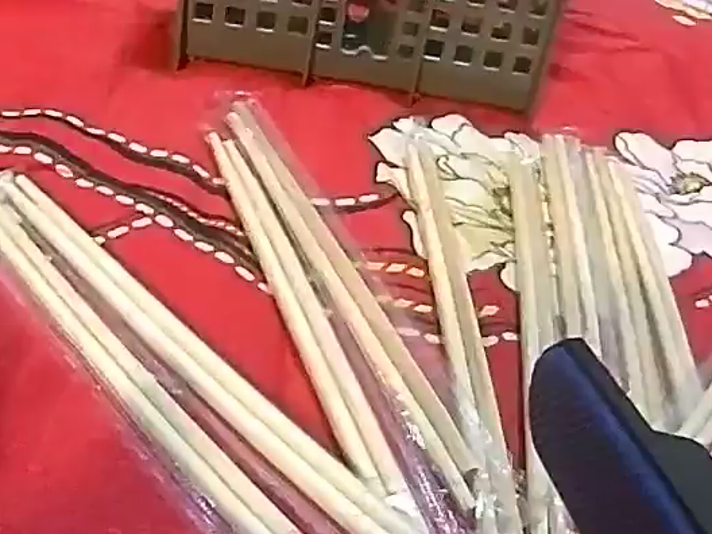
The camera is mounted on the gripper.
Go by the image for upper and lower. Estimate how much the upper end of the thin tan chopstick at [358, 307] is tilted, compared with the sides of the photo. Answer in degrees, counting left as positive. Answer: 32
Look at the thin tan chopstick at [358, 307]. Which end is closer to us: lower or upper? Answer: Lower.
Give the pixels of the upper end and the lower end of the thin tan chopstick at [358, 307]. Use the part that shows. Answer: [232, 111] and [481, 504]
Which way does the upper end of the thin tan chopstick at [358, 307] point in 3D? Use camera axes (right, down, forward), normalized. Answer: (-0.41, -0.61, 0.68)
